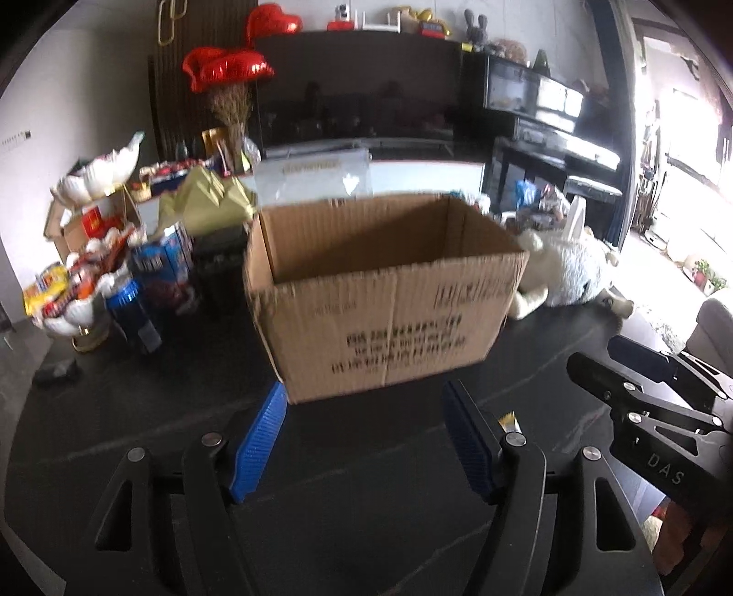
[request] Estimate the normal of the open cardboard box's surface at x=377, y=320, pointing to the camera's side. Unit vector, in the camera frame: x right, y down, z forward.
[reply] x=0.23, y=0.65, z=-0.72
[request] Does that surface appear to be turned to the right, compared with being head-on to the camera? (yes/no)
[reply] Yes.
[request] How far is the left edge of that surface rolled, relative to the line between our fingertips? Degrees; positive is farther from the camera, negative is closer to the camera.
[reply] -13
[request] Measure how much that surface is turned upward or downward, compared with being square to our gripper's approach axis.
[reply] 29° down.
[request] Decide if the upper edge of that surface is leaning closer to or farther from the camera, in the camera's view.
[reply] Closer.
